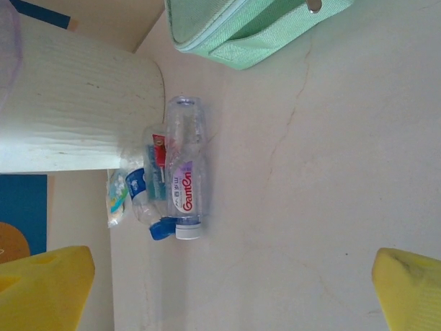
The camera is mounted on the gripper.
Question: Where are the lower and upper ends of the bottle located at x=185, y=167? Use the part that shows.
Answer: x=187, y=239 and x=184, y=97

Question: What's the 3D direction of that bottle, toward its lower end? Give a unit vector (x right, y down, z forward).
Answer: (0.03, 1.00, -0.07)

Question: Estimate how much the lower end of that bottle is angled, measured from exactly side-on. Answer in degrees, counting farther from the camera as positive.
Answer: -4

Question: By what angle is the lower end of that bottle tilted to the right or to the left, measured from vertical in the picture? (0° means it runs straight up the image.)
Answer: To the right by 1 deg

